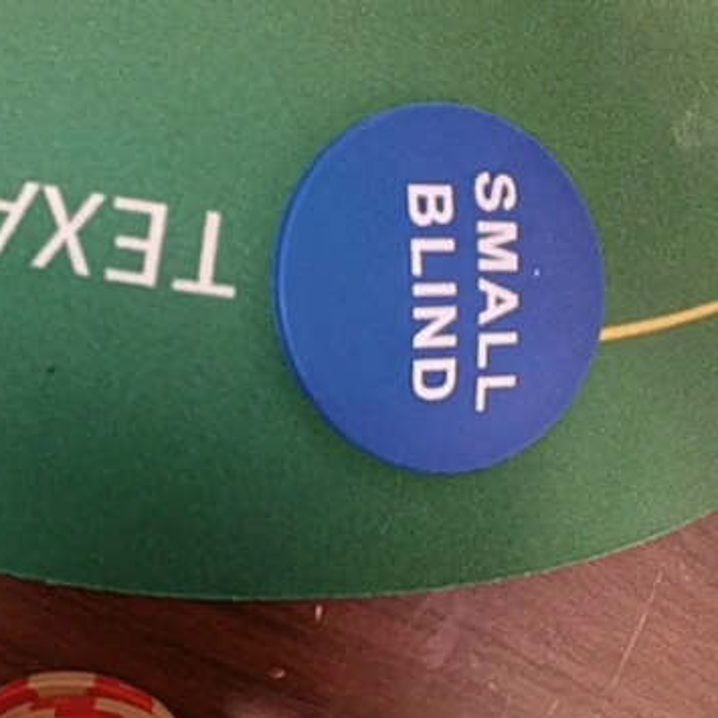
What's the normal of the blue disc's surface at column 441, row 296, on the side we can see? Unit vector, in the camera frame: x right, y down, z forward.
[0.31, 0.16, -0.94]
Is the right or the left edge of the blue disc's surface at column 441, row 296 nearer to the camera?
left
